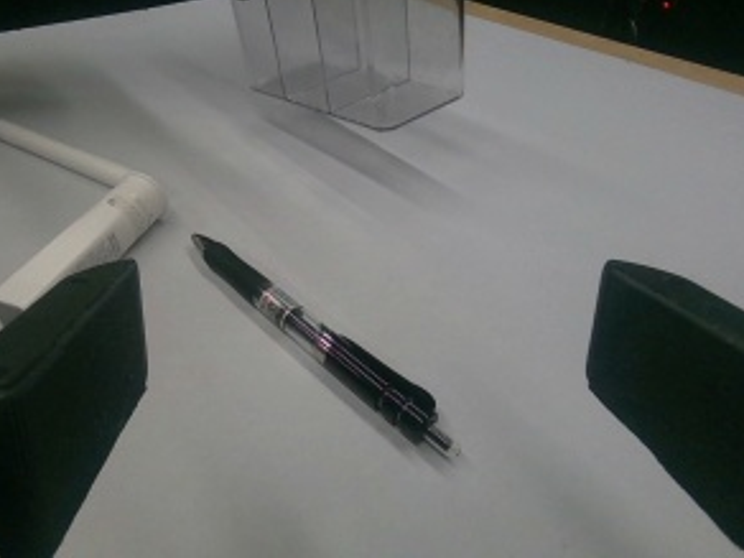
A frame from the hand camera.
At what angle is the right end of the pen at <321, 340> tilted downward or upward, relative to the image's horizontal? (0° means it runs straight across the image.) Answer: downward by 38°
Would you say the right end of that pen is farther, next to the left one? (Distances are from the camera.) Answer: no
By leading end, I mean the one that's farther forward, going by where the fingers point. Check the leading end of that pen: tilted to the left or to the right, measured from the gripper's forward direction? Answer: to the left
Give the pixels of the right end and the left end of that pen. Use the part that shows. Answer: <459, 448> and <191, 239>
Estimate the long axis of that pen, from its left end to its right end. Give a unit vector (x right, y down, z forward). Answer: (0.74, 0.48, -0.48)
